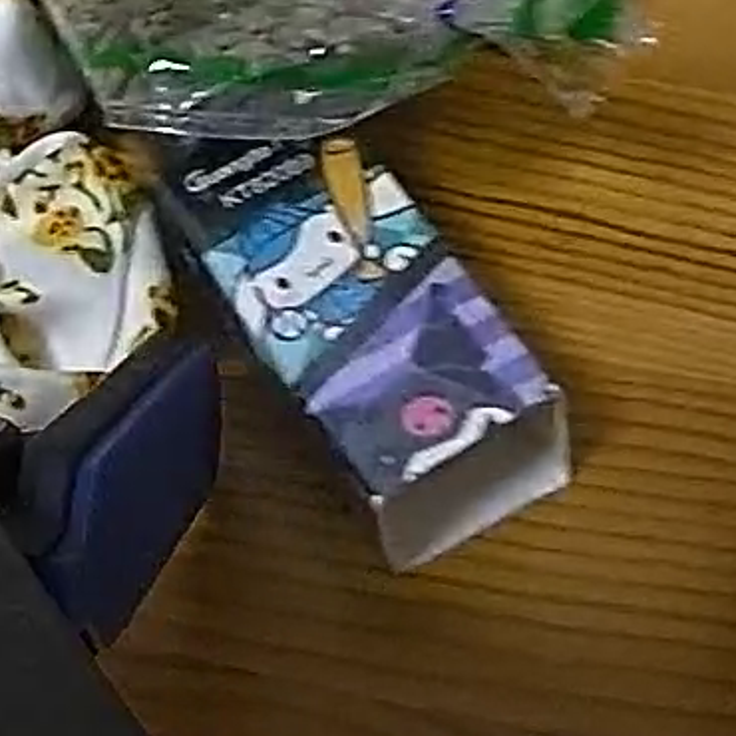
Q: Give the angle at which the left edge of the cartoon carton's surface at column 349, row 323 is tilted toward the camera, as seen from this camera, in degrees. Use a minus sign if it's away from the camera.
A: -7
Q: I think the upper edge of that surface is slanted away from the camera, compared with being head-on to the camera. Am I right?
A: yes
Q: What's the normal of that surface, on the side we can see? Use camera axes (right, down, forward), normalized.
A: [-0.10, -0.45, -0.89]
